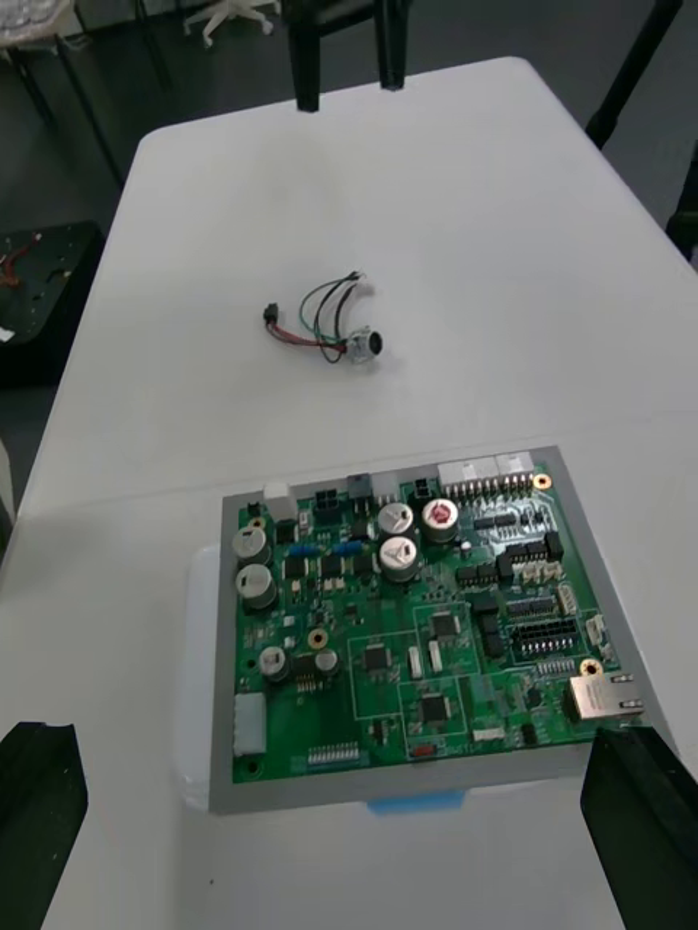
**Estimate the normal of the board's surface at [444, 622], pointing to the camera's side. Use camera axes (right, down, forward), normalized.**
x=-0.14, y=-0.57, z=-0.81

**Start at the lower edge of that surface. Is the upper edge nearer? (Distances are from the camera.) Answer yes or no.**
No

